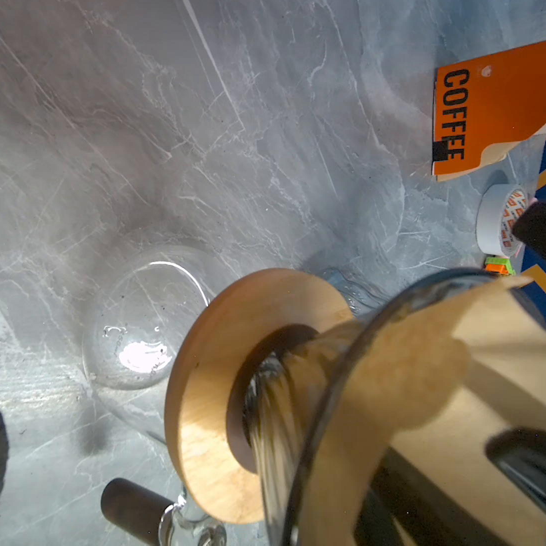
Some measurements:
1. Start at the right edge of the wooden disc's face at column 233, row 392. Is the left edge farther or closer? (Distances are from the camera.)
closer
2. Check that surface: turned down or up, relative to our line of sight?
down
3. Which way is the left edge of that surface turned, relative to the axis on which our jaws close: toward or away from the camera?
toward
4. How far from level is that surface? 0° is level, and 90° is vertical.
1°
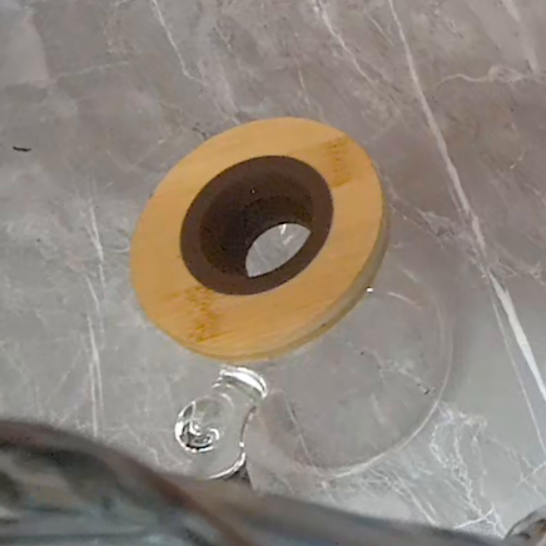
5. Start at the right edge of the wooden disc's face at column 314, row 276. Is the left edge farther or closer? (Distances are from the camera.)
farther
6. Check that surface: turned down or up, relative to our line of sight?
up
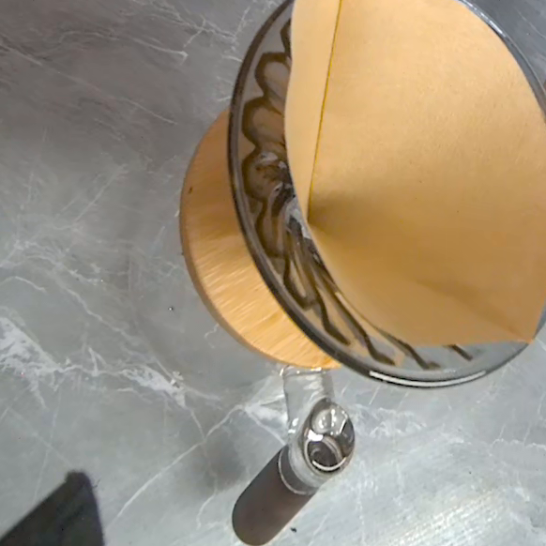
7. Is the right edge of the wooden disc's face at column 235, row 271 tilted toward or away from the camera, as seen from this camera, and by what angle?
13° away
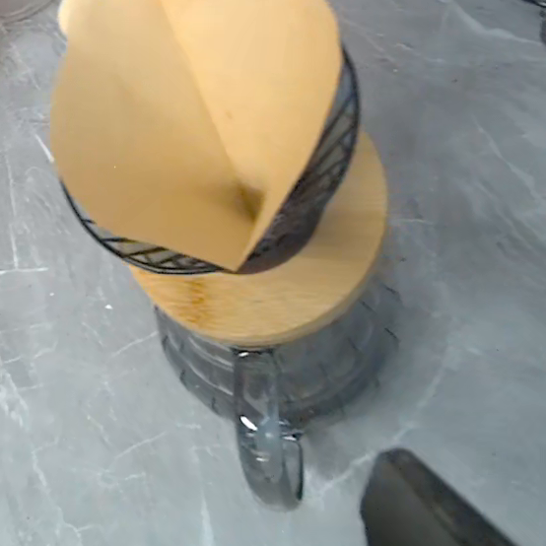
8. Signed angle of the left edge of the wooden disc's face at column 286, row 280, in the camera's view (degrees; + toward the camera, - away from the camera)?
-7
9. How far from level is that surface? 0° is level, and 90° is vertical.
1°
